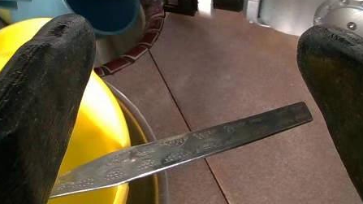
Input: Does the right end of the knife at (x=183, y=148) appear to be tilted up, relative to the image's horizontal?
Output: yes
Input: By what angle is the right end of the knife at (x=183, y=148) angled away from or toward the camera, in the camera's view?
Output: toward the camera by 12 degrees
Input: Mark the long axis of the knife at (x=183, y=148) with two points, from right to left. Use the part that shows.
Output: (x=309, y=111) and (x=49, y=187)
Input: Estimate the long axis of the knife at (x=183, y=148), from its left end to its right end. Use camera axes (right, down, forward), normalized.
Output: [0.95, -0.28, -0.15]
